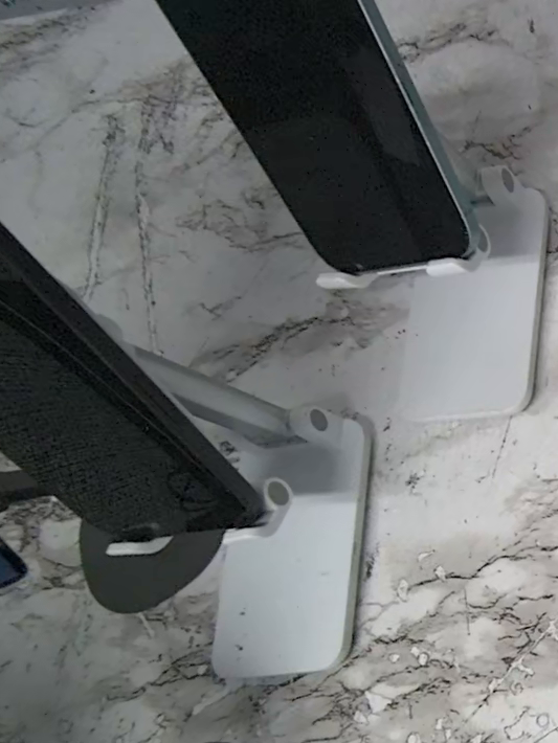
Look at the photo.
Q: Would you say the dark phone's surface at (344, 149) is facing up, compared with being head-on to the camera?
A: No
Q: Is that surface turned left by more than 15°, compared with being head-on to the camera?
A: Yes
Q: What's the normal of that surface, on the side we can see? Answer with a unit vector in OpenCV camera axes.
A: [-0.54, 0.53, -0.65]
